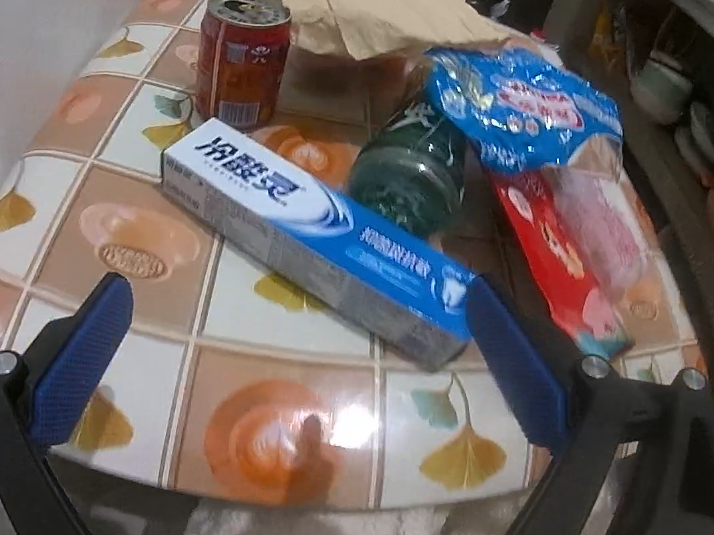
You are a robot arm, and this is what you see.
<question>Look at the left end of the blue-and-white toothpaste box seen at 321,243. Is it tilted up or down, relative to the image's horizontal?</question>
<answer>up</answer>
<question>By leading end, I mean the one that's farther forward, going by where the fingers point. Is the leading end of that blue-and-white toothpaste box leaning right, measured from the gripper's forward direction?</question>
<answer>no</answer>
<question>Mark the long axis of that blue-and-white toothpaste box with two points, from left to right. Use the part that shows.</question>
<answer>170,142 and 475,337</answer>
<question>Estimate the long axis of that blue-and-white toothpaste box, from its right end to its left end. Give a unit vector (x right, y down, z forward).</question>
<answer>(-0.84, -0.54, 0.05)</answer>
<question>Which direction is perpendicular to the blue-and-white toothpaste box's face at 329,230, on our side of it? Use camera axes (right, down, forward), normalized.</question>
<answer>(0.27, -0.51, -0.82)</answer>
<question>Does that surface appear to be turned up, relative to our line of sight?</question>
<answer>yes</answer>
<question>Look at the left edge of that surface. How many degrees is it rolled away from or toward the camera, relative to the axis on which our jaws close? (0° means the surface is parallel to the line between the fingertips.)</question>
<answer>toward the camera by 8°</answer>
